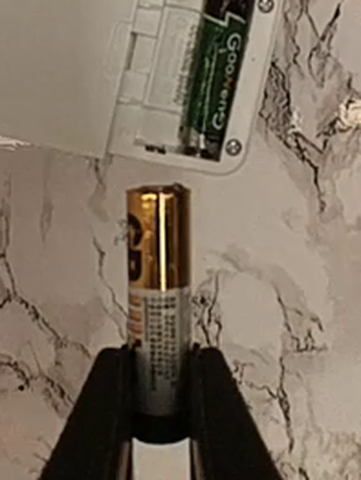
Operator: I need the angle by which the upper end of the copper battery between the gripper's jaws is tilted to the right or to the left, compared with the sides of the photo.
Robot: Left by 1 degree
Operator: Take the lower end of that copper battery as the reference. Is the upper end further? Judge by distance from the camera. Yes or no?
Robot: No
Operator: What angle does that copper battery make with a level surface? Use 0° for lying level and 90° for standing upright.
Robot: 5 degrees
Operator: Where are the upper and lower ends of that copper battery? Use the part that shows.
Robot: (x=156, y=186) and (x=163, y=442)
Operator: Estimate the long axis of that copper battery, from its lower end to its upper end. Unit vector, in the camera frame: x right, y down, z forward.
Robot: [-0.03, -0.99, -0.10]
